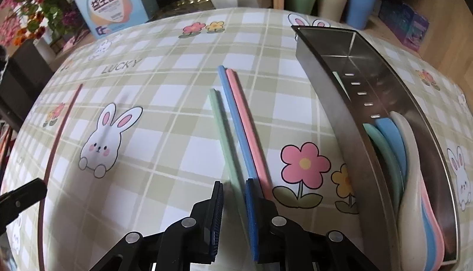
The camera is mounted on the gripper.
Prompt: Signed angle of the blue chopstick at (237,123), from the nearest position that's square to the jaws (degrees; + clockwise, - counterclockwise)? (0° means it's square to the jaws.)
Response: -18

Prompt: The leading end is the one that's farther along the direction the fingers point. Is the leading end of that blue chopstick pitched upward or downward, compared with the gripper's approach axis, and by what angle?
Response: Up by 46°.

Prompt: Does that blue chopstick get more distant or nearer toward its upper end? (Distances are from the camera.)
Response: More distant.

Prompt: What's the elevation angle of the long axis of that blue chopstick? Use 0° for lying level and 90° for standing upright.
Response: 1°.

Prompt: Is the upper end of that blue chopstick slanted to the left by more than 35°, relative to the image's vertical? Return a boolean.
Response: False

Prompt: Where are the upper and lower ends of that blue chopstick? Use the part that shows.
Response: (220,65) and (255,182)

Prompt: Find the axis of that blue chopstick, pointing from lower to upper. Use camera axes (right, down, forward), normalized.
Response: (-0.23, -0.83, 0.51)

